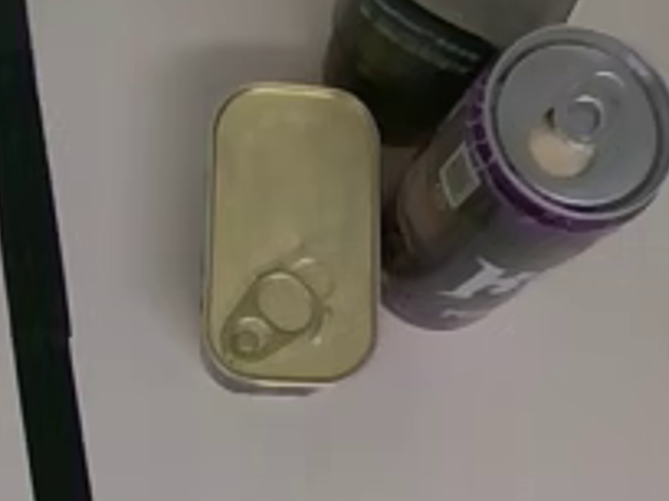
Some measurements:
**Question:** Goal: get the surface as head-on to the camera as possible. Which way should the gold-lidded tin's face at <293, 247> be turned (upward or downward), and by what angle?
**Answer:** Turn it 12° down.

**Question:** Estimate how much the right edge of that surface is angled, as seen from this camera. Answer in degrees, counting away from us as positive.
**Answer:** 7

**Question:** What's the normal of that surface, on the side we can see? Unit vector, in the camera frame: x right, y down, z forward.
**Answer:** (0.16, -0.21, -0.97)

